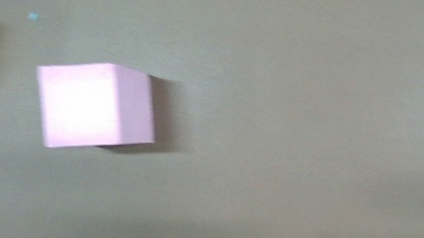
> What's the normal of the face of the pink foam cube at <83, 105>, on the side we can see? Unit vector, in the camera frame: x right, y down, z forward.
x=-0.28, y=-0.05, z=-0.96
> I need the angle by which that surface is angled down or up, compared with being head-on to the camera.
5° up.
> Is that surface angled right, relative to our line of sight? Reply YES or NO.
NO
